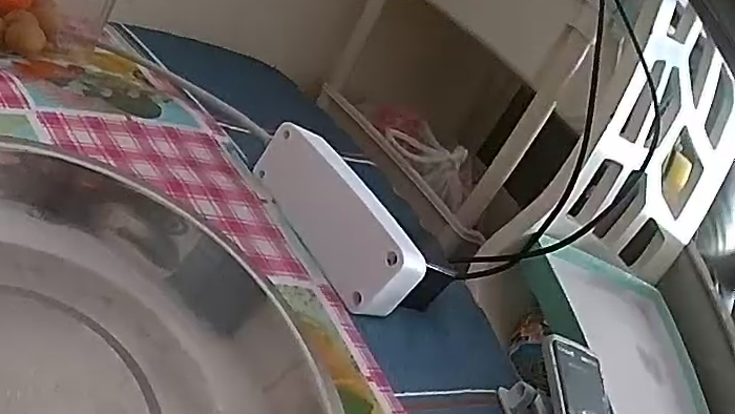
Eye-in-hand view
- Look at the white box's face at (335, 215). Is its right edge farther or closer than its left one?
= closer
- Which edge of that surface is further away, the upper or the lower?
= the upper edge
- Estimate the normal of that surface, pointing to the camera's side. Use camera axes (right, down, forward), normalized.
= (-0.50, -0.19, -0.84)
